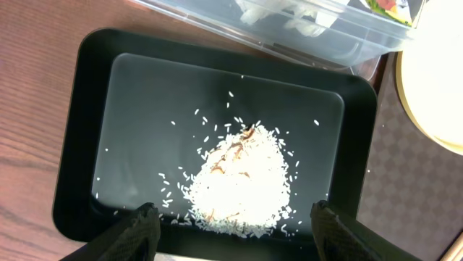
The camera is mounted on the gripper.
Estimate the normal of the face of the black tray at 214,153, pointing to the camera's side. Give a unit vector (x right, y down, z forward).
[0.05, 0.02, -1.00]
